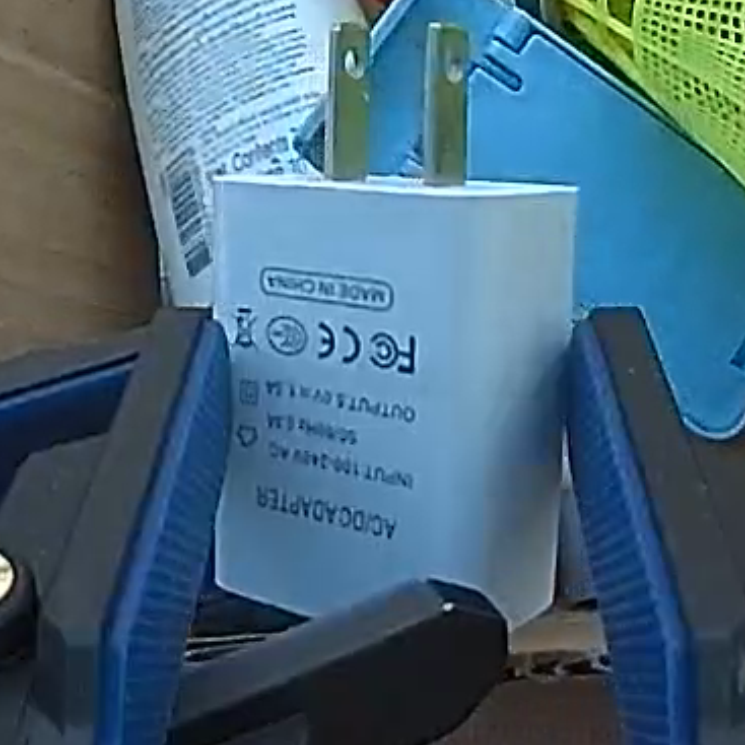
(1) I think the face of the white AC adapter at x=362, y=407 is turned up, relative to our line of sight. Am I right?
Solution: No.
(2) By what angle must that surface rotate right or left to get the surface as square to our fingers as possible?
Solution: Turn it right by 29 deg.
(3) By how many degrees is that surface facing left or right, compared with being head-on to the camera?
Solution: Left by 30 deg.
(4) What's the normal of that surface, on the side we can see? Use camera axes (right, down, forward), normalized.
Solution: (-0.48, 0.20, -0.85)
